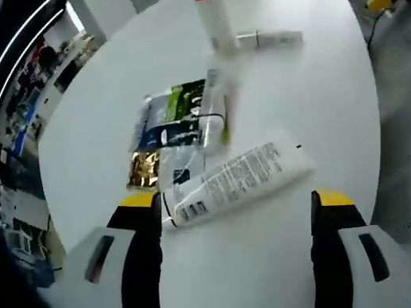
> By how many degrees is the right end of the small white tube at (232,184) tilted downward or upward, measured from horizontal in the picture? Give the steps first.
Ends: right (304,146); left (157,214)
Result: Up by 25°
